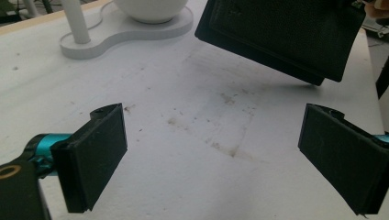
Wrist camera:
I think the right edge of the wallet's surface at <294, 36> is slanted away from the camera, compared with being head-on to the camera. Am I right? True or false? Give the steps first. Normal (right, down, forward): x=0.16, y=0.26, z=-0.95
Result: True
